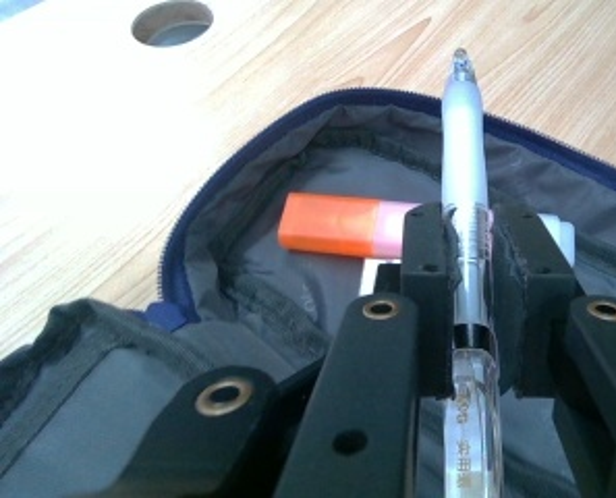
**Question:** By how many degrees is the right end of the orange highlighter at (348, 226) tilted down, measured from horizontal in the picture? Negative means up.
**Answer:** 6

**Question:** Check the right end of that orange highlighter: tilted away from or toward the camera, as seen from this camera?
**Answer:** toward the camera

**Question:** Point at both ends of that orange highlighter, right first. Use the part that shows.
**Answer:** (413, 233) and (279, 219)

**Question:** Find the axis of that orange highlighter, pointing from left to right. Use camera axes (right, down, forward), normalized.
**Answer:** x=0.94, y=0.11, z=-0.32

